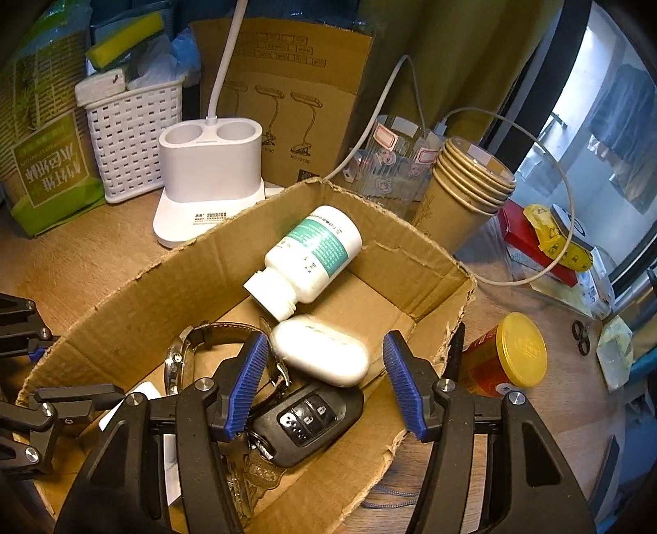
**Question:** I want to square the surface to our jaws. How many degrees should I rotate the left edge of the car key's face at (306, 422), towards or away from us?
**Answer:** Turn it 15 degrees away from us

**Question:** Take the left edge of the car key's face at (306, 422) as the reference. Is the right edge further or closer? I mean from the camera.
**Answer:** Further

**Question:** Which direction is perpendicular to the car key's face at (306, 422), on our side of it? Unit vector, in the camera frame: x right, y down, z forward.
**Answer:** (0.27, -0.60, -0.75)

